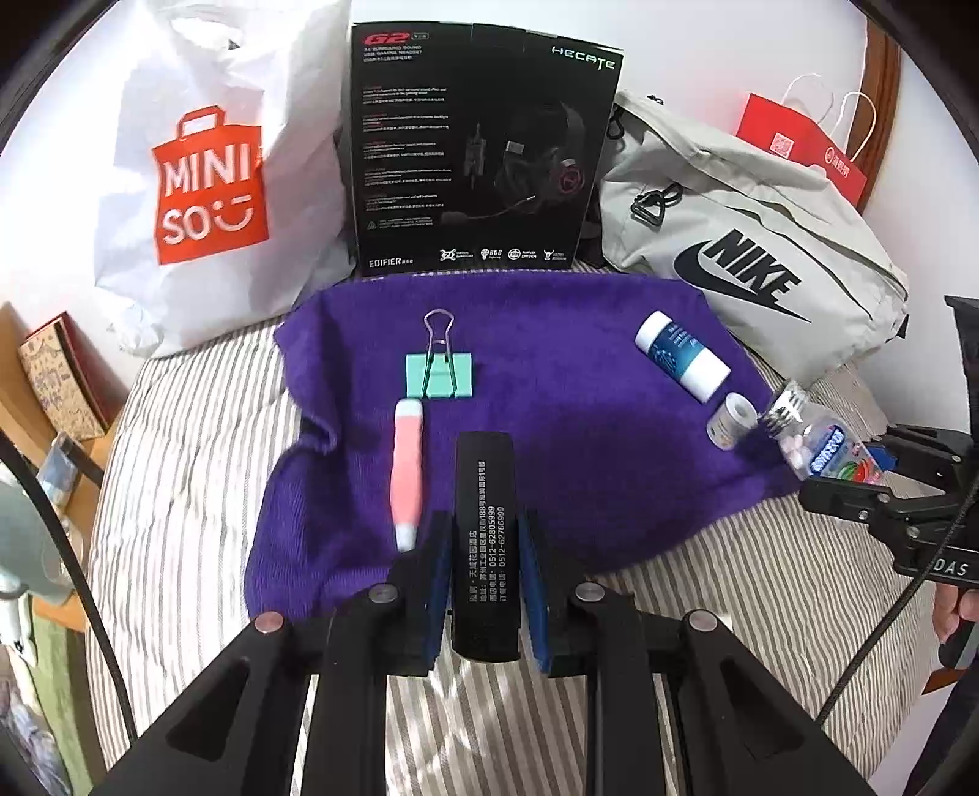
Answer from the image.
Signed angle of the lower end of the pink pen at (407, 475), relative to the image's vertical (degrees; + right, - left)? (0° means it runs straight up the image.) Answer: -1
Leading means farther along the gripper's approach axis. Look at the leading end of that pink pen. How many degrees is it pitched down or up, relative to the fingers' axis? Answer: 42° up
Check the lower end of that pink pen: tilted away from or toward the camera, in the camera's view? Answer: toward
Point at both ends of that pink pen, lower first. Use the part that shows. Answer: (407, 551) and (409, 398)
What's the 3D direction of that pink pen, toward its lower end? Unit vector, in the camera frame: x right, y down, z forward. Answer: (0.09, 0.80, -0.60)
